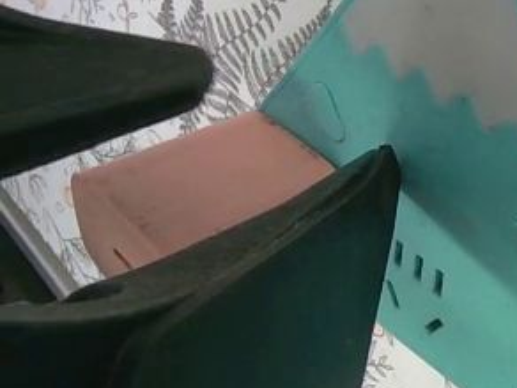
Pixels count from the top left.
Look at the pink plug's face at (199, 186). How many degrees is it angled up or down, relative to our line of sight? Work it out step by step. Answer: Normal (right, down, forward): x=-0.02, y=-0.74, z=-0.67
Result: up by 49 deg
